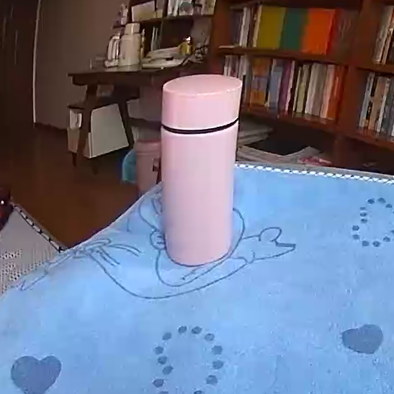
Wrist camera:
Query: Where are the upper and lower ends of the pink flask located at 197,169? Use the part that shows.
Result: 204,74 and 199,265
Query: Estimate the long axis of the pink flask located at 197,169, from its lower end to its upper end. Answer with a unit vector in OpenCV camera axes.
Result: (-0.04, -0.88, -0.48)
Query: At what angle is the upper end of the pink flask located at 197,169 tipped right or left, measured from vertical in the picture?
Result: 1 deg right
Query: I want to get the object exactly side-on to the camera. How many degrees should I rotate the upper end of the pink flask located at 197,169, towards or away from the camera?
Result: turn it 26 deg away from the camera
